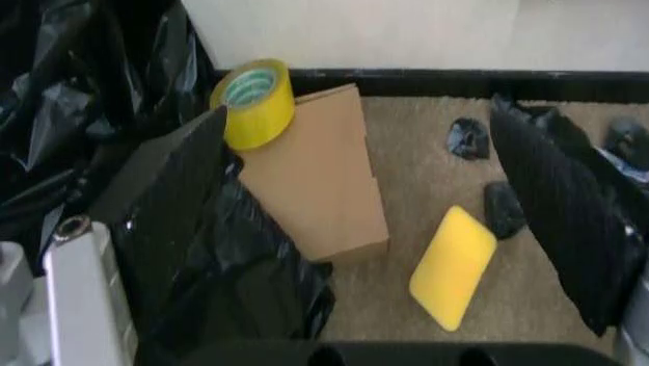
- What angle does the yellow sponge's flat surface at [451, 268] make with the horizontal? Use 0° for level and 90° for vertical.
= 83 degrees
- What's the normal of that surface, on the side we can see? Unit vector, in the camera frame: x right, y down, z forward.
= x=-0.20, y=-0.29, z=-0.94
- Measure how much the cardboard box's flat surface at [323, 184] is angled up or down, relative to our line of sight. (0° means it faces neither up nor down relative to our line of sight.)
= 22 degrees up
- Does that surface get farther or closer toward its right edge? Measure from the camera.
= closer
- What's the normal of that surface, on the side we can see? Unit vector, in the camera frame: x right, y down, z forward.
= x=-0.14, y=-0.37, z=-0.92
